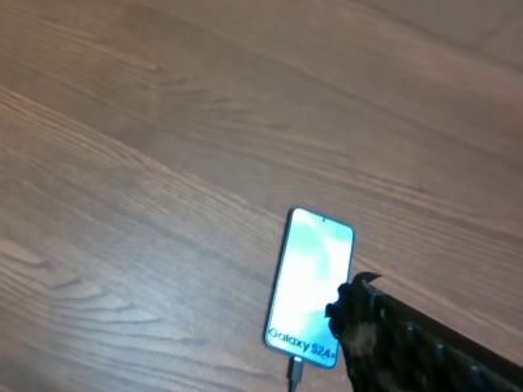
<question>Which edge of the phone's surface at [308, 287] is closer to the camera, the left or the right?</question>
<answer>left</answer>
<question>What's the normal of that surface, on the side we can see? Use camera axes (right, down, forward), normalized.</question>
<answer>x=0.38, y=-0.29, z=-0.88</answer>
